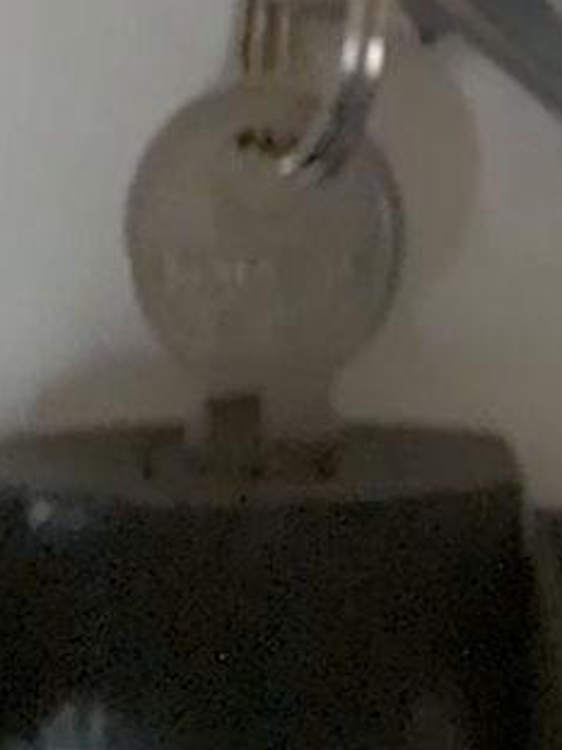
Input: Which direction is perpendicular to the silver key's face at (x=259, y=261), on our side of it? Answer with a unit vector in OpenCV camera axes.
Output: x=0.04, y=0.23, z=-0.97
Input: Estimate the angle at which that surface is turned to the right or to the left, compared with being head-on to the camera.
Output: To the right by 1°.
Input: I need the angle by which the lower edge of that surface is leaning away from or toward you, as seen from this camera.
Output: Away from me by 10°.
